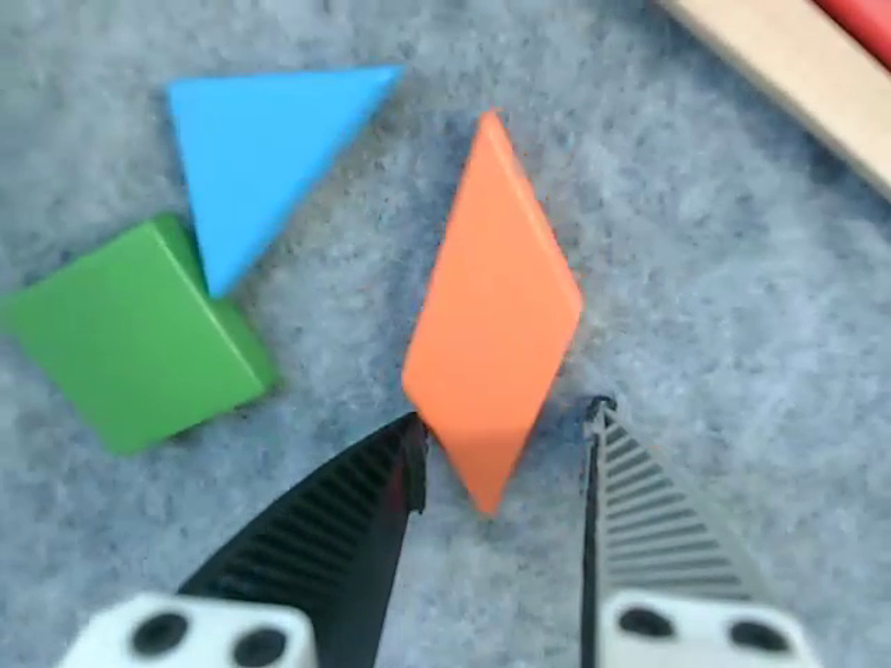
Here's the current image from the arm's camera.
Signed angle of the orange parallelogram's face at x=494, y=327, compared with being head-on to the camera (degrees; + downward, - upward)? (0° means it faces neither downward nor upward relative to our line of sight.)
26

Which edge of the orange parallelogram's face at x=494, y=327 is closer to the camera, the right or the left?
right

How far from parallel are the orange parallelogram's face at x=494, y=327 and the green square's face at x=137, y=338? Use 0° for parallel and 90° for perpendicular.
10°

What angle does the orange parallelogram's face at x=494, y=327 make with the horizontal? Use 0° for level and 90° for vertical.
9°

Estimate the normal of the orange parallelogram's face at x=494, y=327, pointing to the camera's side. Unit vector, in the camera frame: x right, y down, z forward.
x=-0.20, y=0.45, z=-0.87

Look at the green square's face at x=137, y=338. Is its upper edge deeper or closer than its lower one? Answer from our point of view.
closer

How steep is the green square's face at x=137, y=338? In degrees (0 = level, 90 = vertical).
1°

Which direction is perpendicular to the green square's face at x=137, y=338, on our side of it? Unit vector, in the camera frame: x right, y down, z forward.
x=-0.04, y=0.39, z=-0.92

